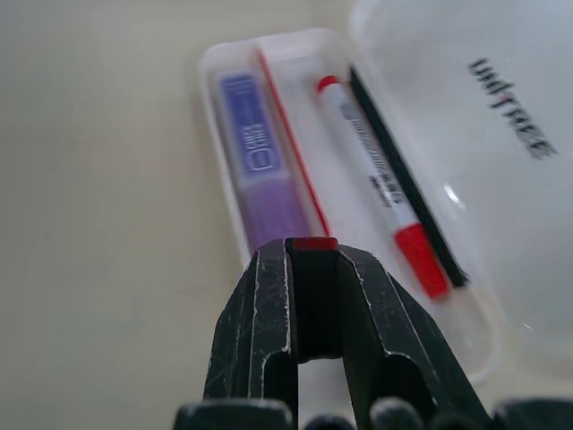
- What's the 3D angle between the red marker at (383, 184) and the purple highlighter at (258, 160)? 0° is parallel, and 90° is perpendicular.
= 5 deg
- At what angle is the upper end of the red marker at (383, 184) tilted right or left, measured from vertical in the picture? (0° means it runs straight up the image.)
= 28 deg left
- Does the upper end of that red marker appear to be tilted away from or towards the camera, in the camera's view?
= away from the camera
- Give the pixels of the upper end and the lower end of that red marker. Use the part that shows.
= (325, 76) and (443, 295)
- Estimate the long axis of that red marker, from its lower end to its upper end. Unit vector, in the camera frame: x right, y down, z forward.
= x=-0.33, y=-0.85, z=0.41
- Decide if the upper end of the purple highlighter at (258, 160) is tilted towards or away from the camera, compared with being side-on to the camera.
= away from the camera
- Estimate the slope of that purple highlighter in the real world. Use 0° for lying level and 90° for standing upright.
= 1 deg
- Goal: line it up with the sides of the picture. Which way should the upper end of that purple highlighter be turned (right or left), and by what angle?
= turn it 15 deg right
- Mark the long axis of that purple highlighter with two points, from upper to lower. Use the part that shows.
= (234, 72) and (281, 243)
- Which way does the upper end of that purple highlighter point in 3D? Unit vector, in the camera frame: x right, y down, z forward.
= x=-0.26, y=-0.89, z=0.38
